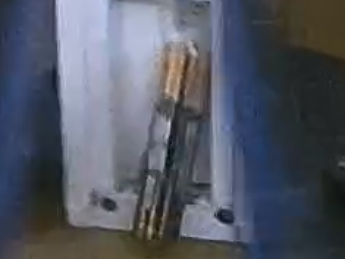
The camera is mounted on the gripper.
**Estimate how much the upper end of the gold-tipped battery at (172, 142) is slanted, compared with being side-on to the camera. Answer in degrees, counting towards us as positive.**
22

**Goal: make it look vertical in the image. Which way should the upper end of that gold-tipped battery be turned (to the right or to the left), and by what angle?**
Turn it 10 degrees left

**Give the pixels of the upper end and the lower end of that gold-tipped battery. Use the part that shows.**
(190, 38) and (153, 246)

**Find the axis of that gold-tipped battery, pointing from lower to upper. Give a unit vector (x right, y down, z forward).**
[0.15, -0.92, -0.35]

